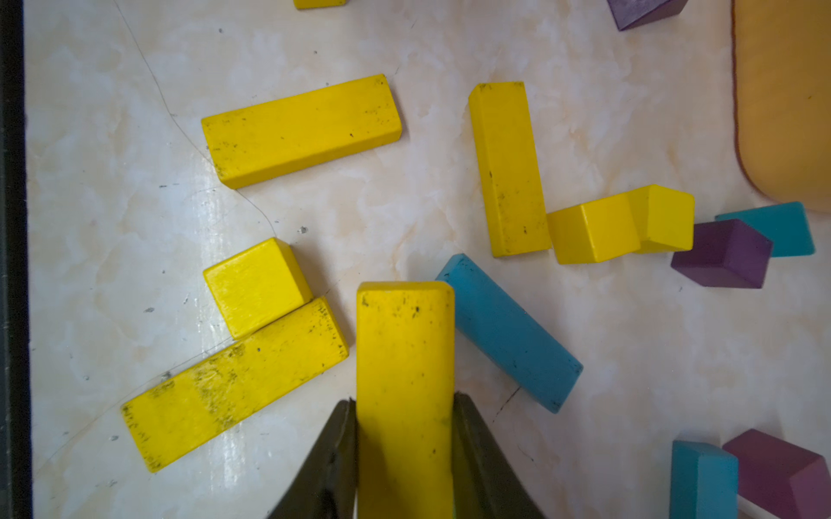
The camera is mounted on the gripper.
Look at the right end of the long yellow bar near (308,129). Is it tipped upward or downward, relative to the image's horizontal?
Up.

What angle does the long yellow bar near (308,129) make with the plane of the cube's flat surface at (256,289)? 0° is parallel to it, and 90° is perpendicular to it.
0 deg.

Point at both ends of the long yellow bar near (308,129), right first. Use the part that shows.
(396,103) and (209,158)

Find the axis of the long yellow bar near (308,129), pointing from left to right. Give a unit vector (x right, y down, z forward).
(0.91, -0.35, 0.21)

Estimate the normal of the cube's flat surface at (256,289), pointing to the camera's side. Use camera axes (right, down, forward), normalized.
(0.20, -0.05, -0.98)

